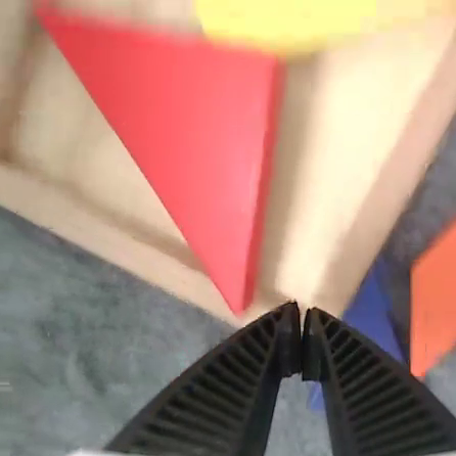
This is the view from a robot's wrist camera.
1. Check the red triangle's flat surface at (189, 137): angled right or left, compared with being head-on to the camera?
Left.
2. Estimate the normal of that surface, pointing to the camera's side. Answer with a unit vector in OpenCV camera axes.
[-0.31, 0.15, -0.94]
